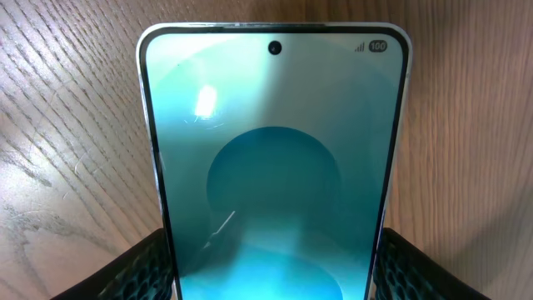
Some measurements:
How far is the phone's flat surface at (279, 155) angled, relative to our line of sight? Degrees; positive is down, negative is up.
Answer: 19
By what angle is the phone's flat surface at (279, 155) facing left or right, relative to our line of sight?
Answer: 3° right.
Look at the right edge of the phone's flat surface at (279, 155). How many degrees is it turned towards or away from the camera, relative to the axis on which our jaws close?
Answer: 1° away.
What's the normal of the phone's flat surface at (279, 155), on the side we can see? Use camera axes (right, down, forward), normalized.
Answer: [0.00, 0.31, -0.95]
